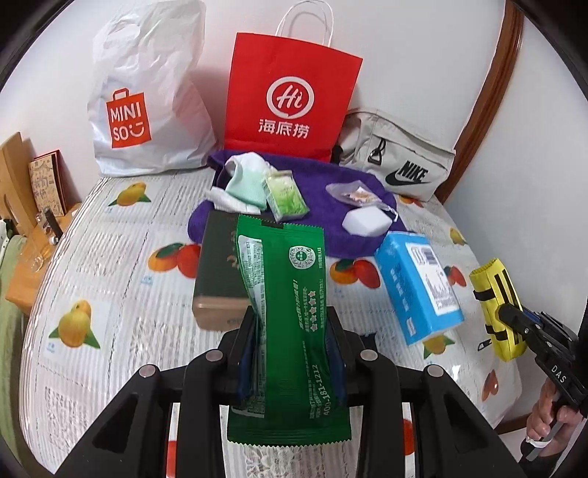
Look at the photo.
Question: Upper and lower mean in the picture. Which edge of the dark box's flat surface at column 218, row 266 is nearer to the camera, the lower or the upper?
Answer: lower

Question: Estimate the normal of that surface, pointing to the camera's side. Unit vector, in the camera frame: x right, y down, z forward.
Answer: x=0.19, y=-0.65, z=-0.73

